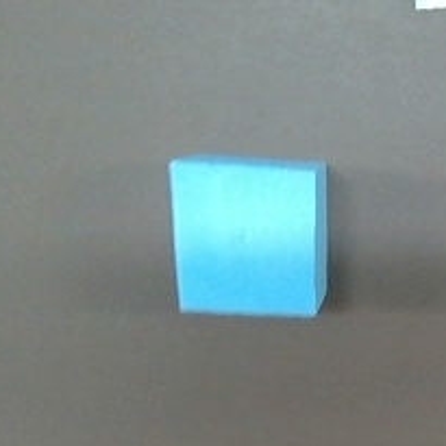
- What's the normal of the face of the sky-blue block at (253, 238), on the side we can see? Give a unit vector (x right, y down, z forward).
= x=-0.12, y=0.05, z=-0.99
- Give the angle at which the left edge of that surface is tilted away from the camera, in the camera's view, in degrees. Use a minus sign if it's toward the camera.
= 5
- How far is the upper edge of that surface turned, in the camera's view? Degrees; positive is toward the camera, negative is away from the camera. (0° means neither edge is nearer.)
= 4
